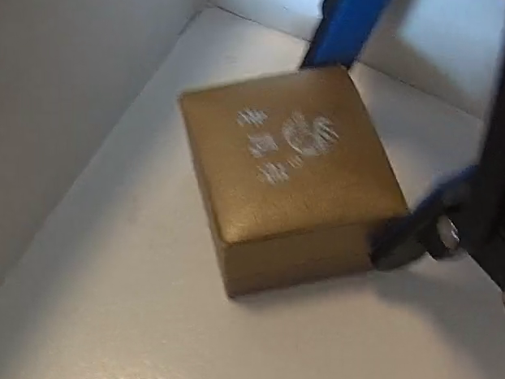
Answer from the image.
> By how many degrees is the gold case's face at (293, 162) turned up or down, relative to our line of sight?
up by 33 degrees
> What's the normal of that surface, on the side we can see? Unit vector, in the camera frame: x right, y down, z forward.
x=-0.02, y=-0.51, z=-0.86
